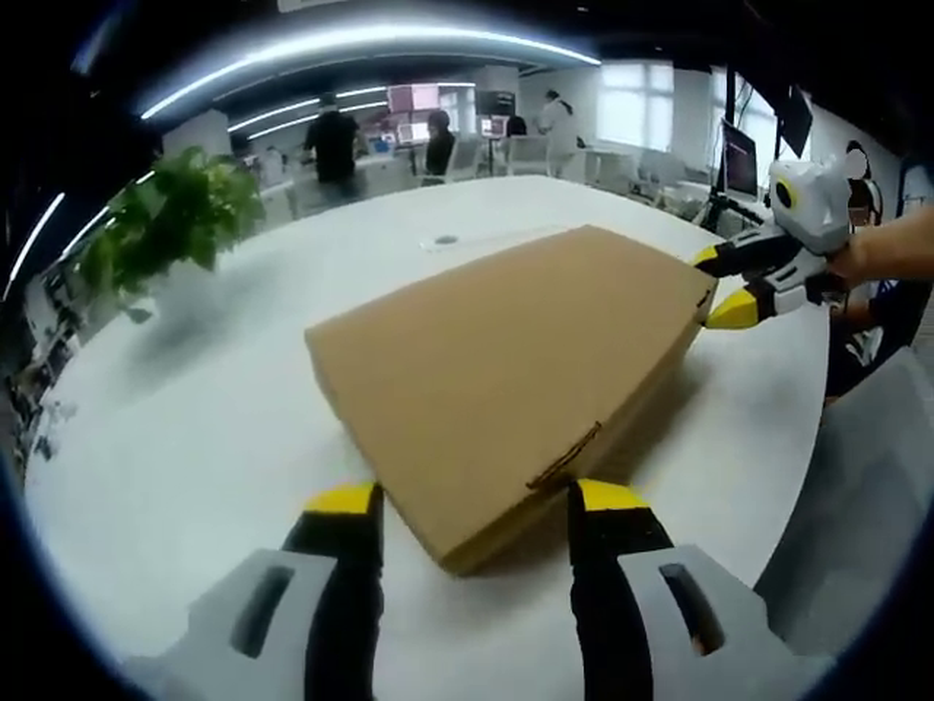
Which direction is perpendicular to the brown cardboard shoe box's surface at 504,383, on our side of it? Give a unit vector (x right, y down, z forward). [-0.06, -0.74, -0.67]
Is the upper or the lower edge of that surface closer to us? Lower
